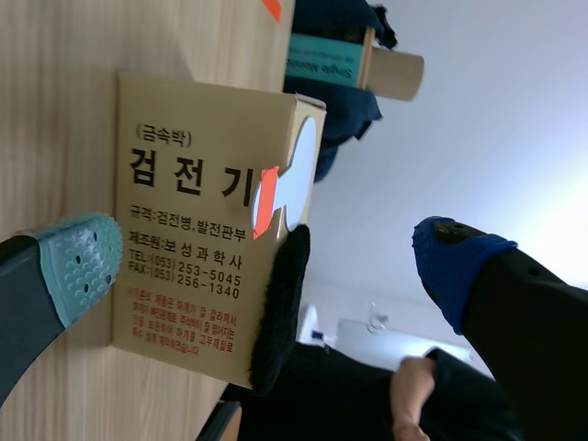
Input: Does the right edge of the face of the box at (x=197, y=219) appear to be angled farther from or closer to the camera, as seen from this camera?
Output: closer to the camera
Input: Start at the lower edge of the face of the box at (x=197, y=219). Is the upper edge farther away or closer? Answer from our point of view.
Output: closer
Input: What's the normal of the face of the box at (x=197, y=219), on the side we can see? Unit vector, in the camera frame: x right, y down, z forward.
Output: x=-0.25, y=0.22, z=-0.94
